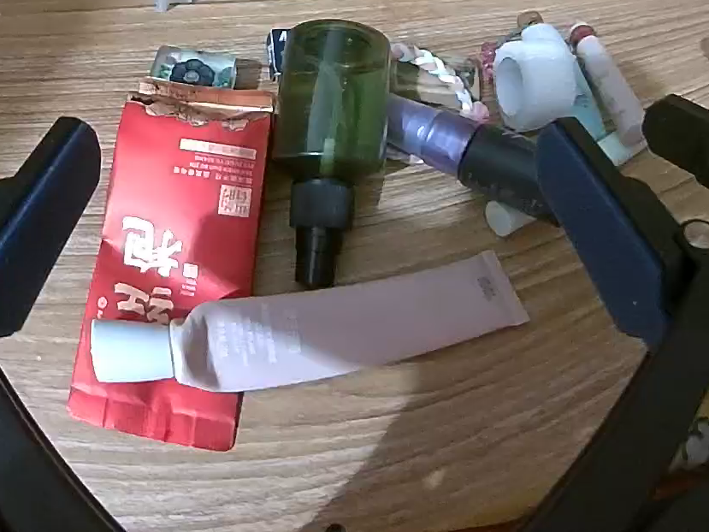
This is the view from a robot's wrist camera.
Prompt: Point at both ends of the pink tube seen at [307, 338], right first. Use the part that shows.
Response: [517, 280] and [90, 356]

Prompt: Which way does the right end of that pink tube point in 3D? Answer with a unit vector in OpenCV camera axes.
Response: (0.92, -0.18, 0.35)

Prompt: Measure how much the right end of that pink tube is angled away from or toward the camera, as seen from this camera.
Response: 17 degrees away

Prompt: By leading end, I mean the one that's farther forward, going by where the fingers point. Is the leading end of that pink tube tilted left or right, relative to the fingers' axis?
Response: Right

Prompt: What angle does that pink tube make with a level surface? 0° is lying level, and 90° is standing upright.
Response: 7 degrees

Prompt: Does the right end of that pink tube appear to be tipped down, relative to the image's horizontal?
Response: No

